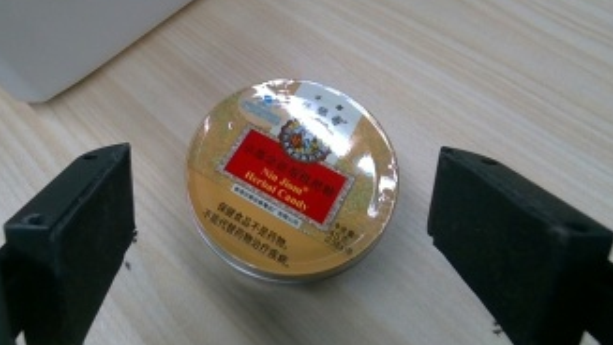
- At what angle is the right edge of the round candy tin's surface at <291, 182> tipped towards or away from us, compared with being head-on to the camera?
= Away from us by 4°
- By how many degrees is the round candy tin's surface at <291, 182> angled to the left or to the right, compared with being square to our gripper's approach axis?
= To the left by 5°
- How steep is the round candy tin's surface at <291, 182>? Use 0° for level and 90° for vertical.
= 1°
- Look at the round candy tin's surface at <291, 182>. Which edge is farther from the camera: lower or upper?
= The upper edge
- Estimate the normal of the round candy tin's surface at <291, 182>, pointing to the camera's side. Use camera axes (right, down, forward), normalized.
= x=0.09, y=-0.39, z=-0.91
